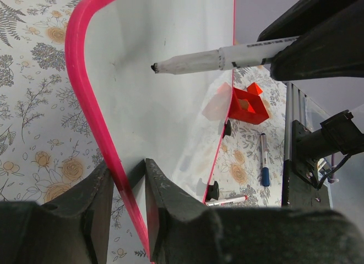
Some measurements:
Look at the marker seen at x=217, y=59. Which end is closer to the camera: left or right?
The left end
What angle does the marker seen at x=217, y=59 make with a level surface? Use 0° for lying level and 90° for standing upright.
34°
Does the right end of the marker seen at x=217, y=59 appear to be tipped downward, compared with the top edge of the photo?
No
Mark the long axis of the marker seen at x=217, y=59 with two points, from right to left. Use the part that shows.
x=298, y=47 and x=151, y=69
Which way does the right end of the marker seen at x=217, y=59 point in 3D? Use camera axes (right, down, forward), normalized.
(0.99, -0.13, 0.11)
